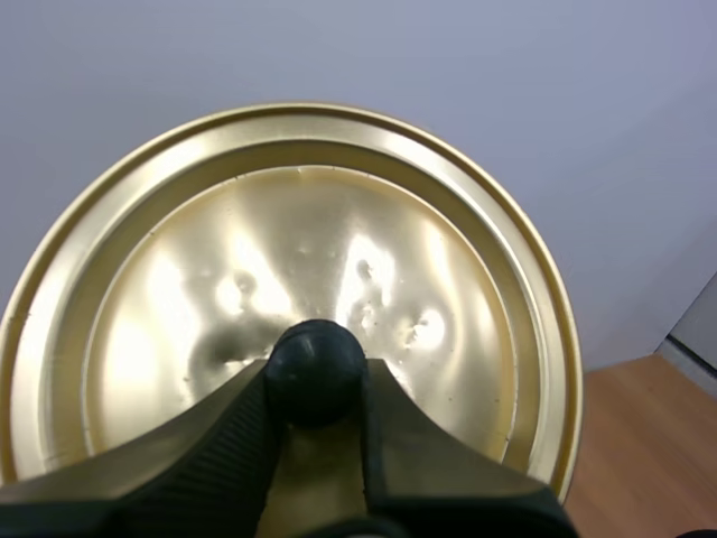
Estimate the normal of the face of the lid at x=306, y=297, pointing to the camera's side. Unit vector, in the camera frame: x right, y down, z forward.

x=0.12, y=-0.16, z=-0.98

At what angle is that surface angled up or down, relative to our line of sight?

5° up

